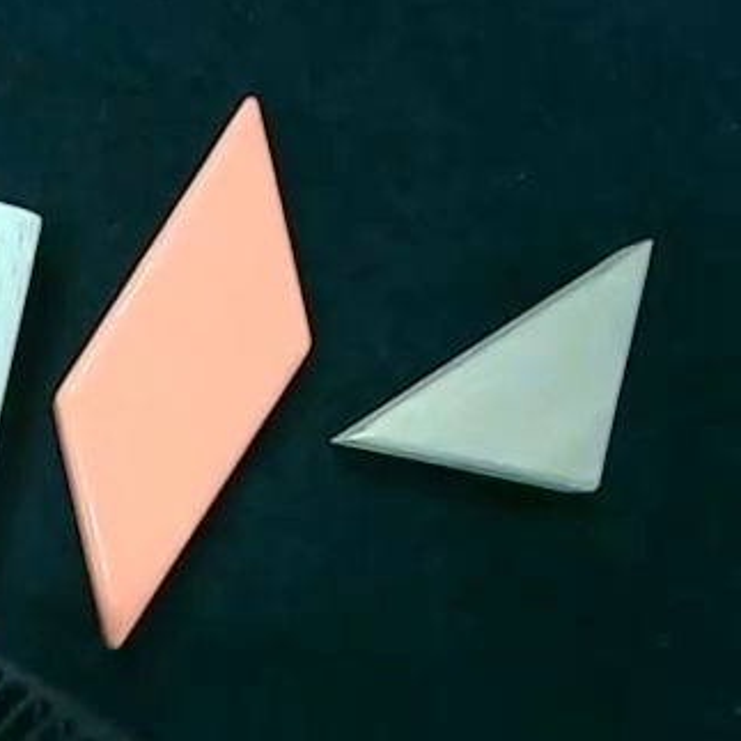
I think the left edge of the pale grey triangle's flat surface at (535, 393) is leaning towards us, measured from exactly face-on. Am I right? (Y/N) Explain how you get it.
Normal (right, down, forward): [0.31, -0.15, -0.94]
Result: Y
